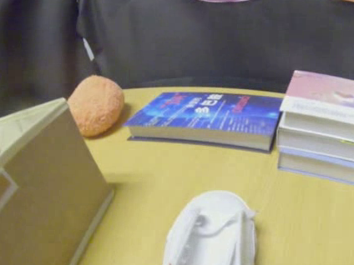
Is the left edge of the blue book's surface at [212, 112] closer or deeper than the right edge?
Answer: Deeper
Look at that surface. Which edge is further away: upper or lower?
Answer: The upper edge
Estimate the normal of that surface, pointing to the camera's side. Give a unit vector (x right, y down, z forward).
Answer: [-0.19, -0.85, -0.48]
